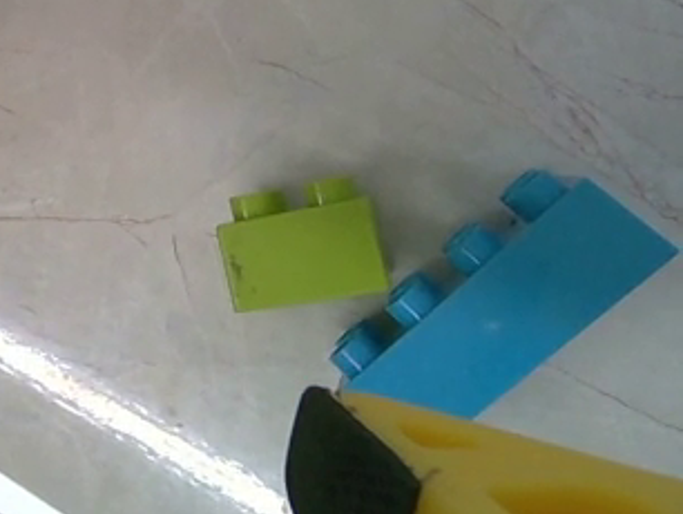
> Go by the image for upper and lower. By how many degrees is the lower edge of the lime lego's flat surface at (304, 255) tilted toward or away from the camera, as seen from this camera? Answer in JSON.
{"direction": "away", "degrees": 5}
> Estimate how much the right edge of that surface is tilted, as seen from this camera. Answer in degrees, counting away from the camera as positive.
-6
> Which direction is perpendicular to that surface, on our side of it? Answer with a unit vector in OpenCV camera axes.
x=-0.06, y=0.09, z=-0.99
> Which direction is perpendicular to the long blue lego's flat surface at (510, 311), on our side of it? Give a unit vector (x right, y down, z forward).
x=-0.06, y=0.10, z=-0.99
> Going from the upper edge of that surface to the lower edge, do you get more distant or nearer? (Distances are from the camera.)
more distant
